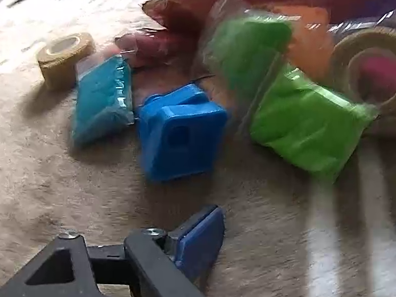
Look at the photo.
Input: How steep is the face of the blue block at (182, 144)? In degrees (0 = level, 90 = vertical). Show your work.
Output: Normal (right, down, forward): x=0.40, y=0.41, z=-0.82
Up: x=-0.18, y=-0.72, z=-0.67
Result: 79 deg
